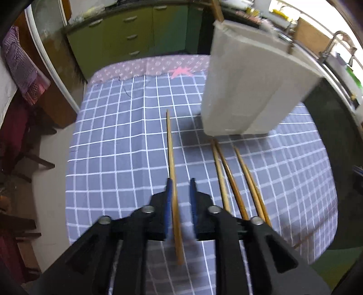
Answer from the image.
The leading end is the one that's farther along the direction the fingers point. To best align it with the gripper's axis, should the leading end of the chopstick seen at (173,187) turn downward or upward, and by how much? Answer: Turn it 50° down
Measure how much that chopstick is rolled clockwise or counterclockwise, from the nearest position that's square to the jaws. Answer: 7° CCW
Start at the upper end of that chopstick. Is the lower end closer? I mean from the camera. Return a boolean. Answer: True
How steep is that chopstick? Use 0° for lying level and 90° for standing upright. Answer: 0°
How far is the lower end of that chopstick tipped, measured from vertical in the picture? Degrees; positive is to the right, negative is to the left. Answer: 5
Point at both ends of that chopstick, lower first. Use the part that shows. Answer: (181,264) and (167,109)
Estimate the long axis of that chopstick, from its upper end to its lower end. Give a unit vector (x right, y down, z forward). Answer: [0.10, 0.91, -0.41]
